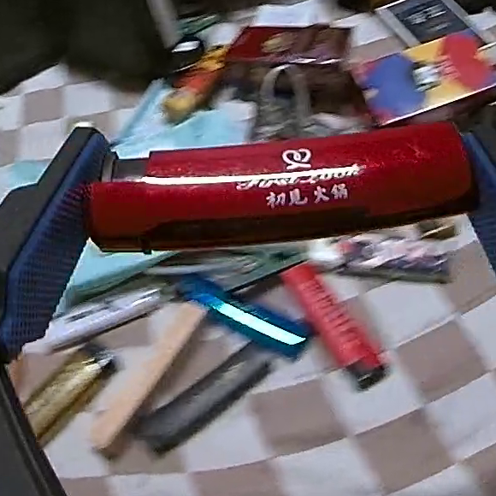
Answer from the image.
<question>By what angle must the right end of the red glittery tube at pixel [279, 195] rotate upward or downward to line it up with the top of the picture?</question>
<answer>Turn it 9° down</answer>
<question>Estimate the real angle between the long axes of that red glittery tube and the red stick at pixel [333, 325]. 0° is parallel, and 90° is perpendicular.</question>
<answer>70°</answer>
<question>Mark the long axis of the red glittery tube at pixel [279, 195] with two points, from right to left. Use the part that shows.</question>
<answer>[473, 156] and [83, 216]</answer>
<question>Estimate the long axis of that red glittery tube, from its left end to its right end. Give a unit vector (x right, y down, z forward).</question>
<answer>(0.99, -0.15, -0.01)</answer>
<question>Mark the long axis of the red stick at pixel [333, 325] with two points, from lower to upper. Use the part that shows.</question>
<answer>[377, 382] and [291, 267]</answer>
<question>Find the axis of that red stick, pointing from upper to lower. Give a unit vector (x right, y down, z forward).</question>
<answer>(0.45, 0.75, -0.48)</answer>
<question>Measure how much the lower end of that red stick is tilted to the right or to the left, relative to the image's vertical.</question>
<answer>37° right</answer>
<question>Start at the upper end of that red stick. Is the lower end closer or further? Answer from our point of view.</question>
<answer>Closer</answer>
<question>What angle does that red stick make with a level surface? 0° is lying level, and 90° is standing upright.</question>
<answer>5°</answer>
